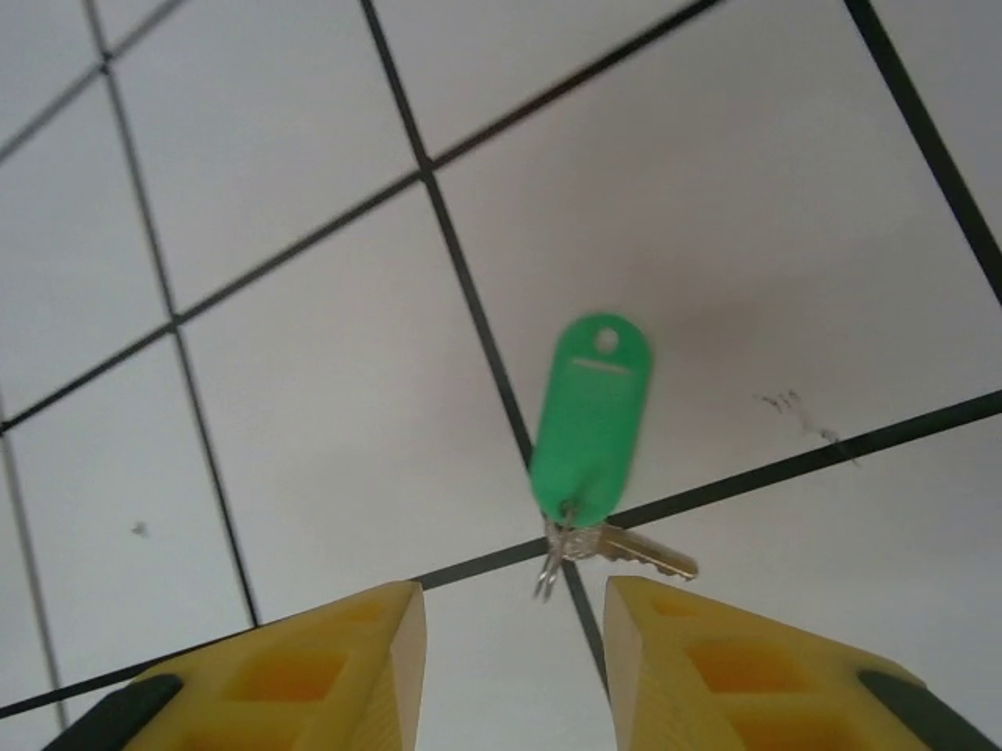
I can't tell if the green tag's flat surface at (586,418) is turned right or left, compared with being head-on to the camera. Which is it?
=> left
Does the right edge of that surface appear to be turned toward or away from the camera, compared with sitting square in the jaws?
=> toward
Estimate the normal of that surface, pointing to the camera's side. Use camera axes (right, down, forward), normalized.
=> (-0.42, -0.03, -0.91)
